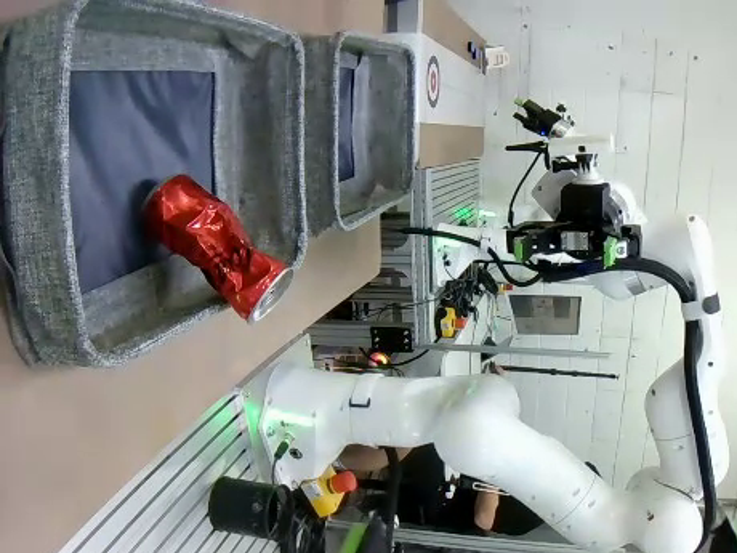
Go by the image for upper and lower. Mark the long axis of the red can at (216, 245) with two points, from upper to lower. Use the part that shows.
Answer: (158, 185) and (276, 304)
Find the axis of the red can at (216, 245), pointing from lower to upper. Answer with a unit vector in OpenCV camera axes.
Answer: x=-0.72, y=-0.68, z=0.11
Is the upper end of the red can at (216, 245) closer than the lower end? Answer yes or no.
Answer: No.
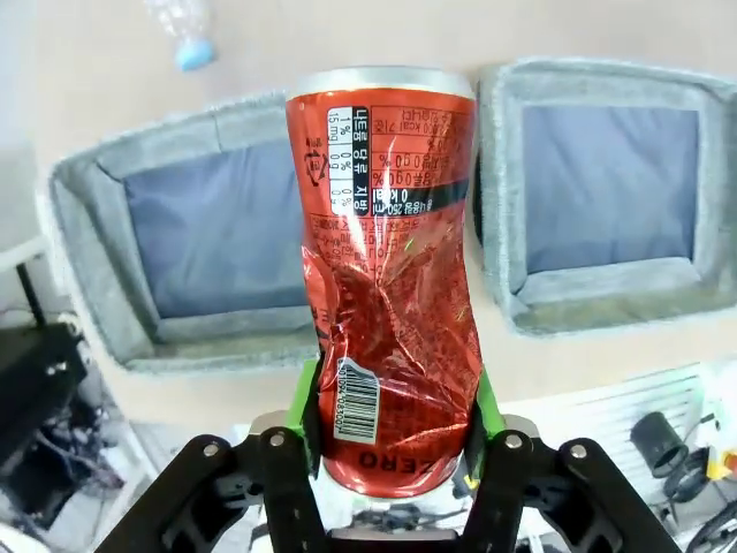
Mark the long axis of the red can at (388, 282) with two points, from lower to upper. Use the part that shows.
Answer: (399, 497) and (375, 67)
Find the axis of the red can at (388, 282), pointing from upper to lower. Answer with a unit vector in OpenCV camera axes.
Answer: x=0.07, y=0.95, z=0.31
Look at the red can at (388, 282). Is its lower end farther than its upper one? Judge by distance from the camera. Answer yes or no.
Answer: Yes.
